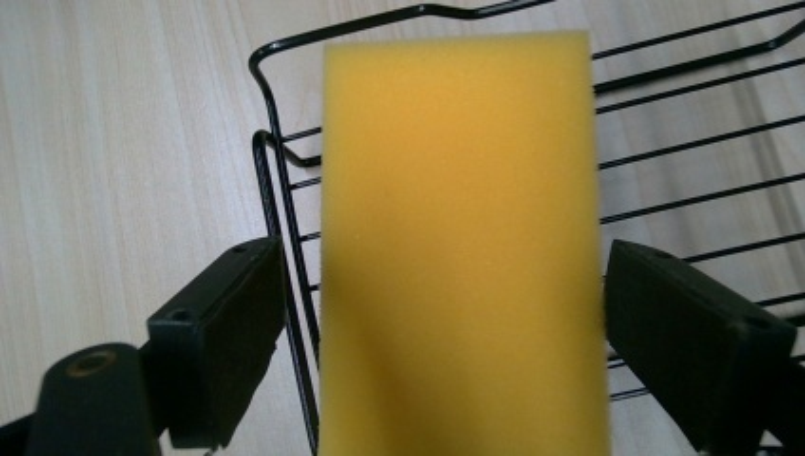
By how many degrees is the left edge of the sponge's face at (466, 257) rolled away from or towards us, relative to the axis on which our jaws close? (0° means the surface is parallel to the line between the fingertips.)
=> 5° away from us
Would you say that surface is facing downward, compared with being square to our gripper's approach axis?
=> nope
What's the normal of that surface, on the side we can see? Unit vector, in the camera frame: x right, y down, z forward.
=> [-0.08, -0.10, -0.99]
